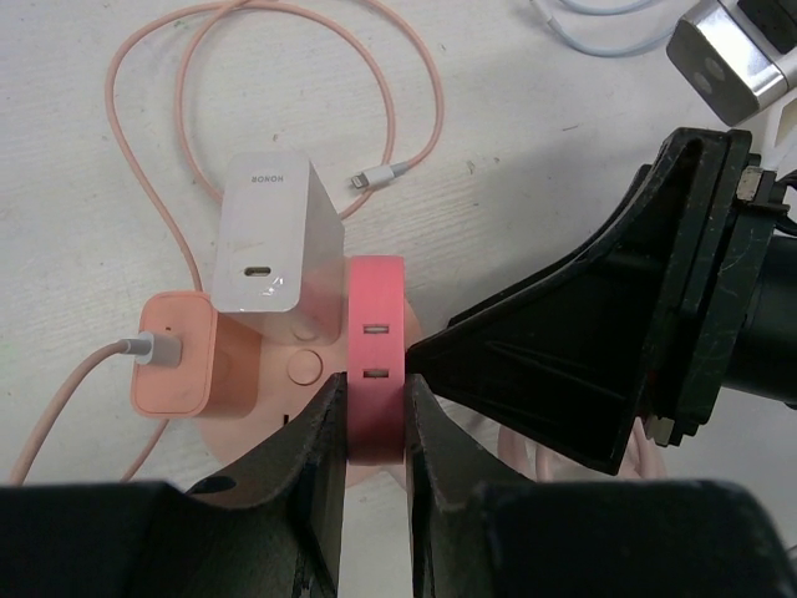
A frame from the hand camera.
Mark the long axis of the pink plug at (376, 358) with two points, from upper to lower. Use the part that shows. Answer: (376, 256) and (376, 465)
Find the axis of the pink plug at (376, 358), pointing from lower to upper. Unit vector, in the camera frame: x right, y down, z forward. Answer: [0.00, -0.99, -0.10]
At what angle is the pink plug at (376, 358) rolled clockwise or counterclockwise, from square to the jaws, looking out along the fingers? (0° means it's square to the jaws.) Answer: 0 degrees
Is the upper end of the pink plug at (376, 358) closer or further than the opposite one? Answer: closer
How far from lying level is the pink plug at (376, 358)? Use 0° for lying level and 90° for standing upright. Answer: 9 degrees
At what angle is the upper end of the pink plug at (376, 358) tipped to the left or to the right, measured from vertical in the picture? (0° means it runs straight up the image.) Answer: 0 degrees
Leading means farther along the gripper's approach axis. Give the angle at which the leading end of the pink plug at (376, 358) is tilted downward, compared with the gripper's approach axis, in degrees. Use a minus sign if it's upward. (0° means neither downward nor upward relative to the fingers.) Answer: -48
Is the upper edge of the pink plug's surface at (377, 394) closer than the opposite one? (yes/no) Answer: yes
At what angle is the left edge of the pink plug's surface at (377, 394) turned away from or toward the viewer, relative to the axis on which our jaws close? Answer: 0 degrees
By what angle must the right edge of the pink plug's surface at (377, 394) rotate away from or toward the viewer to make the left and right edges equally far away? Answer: turn it away from the viewer by 2 degrees
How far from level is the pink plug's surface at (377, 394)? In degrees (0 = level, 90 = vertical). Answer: 14 degrees
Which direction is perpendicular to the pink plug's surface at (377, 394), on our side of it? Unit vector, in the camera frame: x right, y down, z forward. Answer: [0.01, 0.14, -0.99]
